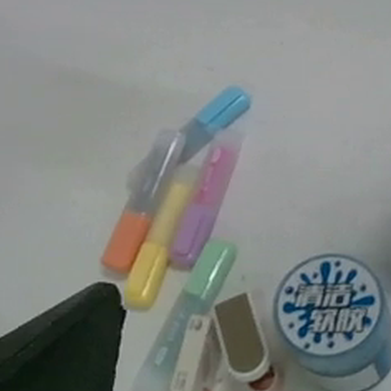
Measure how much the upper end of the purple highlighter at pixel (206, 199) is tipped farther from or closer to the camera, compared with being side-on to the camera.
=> 28° farther from the camera.
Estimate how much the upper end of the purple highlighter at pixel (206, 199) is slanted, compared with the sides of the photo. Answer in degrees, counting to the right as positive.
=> 22
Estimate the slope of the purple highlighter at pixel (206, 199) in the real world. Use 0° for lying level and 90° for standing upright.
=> 3°.
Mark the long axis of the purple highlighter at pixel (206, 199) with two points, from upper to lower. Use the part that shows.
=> (233, 131) and (179, 268)
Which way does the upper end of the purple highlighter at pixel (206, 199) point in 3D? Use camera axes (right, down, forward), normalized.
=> [0.33, -0.82, 0.46]
